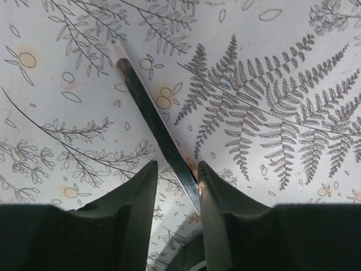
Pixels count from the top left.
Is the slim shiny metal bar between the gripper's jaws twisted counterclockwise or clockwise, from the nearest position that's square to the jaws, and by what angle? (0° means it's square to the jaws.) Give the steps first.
Ends: upper (119, 58); lower (205, 211)
Axis, lower to upper (right, down, forward): [-0.43, -0.83, -0.35]
Fingers: [0.00, -0.76, 0.65]
Result: Counterclockwise by 28°.
